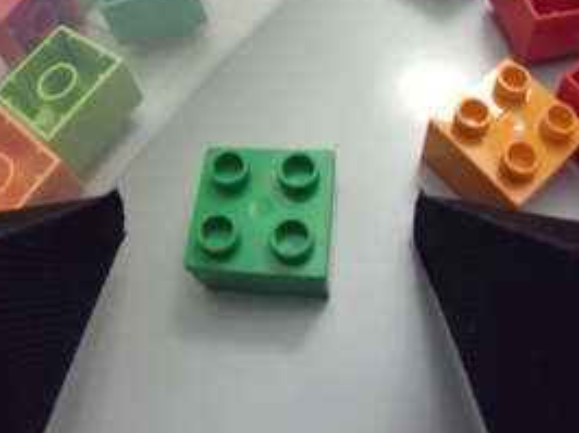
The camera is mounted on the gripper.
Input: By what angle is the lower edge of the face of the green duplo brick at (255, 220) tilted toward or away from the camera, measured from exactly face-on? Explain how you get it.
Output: Normal (right, down, forward): (-0.07, -0.35, -0.94)
Result: 20 degrees toward
